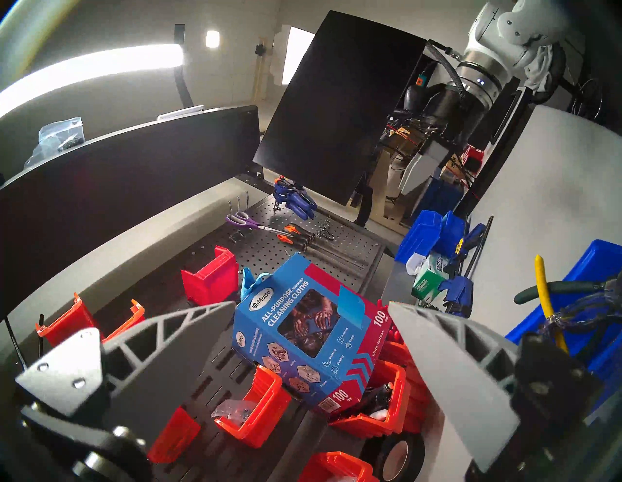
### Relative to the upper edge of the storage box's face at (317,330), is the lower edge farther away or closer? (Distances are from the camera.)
closer

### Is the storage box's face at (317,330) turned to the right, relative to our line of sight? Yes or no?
yes

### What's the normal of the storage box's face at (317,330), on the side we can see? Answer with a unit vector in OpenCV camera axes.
(0.28, -0.71, -0.65)

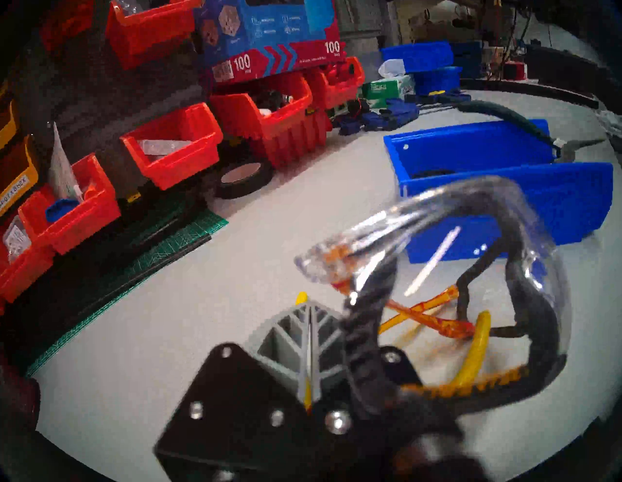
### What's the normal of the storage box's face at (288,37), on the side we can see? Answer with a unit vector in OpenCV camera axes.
(0.71, 0.35, -0.62)

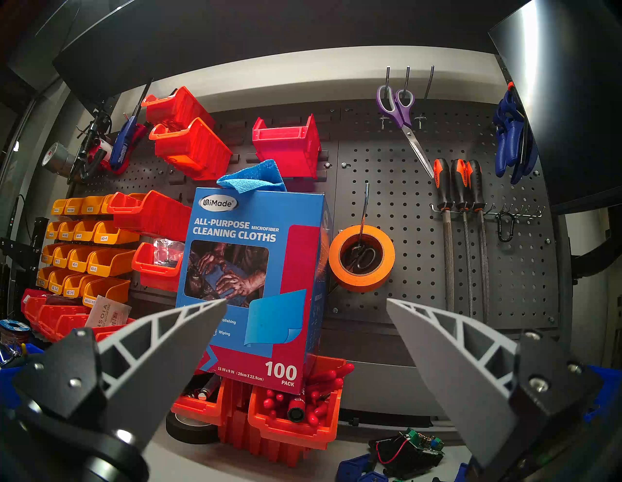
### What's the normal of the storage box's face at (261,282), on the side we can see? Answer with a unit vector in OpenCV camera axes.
(-0.14, -0.16, -0.98)

